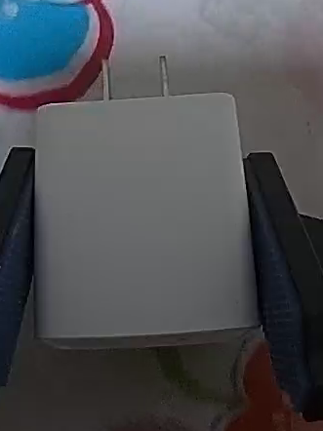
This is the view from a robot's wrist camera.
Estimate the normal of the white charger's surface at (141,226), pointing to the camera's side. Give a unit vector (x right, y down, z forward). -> (-0.01, -0.28, -0.96)
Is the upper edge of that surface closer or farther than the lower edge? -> farther
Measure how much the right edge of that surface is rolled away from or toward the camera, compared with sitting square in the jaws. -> toward by 2°
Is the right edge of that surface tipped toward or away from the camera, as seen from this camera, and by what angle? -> toward by 2°
